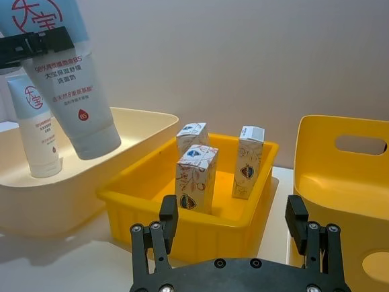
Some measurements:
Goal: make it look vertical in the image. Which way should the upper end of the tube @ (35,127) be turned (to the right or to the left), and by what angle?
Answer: turn it 17° right
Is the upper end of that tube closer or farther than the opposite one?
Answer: closer
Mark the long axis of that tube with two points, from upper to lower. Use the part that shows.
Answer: (19,75) and (49,176)
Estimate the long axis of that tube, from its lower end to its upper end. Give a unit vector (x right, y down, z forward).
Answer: x=-0.03, y=-0.92, z=-0.39
